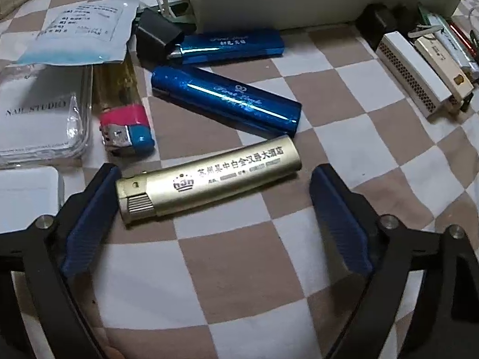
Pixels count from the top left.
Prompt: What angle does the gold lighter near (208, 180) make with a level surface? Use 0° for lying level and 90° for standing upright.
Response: 1 degree

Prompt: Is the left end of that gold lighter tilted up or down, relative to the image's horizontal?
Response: Down

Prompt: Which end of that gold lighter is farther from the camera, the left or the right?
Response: Right

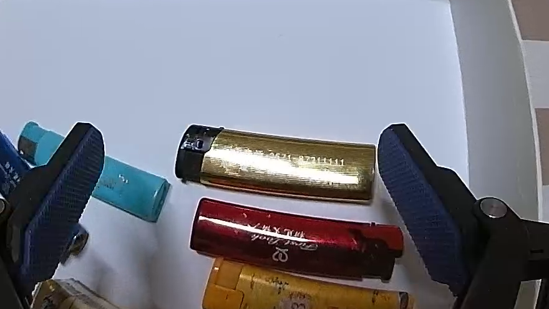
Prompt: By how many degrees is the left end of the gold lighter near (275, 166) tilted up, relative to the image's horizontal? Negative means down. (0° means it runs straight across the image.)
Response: 7

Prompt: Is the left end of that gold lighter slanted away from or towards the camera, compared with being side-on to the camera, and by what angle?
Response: 5 degrees away

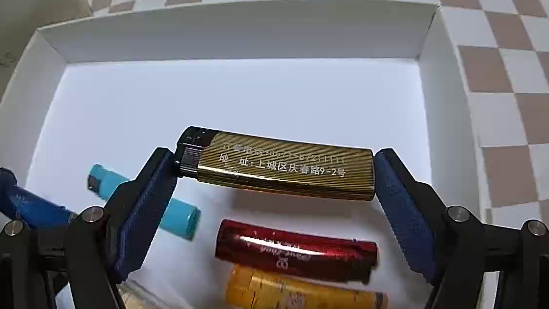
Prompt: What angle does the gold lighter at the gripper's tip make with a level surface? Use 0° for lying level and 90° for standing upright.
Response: 9 degrees

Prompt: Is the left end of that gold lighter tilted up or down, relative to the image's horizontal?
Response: Up

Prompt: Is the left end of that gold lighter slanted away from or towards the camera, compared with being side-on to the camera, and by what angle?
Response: 1 degree away

